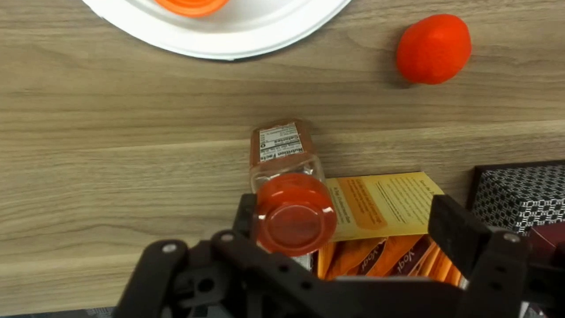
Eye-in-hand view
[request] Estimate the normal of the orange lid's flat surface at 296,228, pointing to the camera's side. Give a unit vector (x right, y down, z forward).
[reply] x=0.09, y=0.39, z=-0.92
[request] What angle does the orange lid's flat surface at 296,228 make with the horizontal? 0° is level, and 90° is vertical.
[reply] 3 degrees
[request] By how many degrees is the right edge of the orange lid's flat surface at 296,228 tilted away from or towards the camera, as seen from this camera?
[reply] Away by 9 degrees
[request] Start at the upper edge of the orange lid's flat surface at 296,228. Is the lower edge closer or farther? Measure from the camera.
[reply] Farther
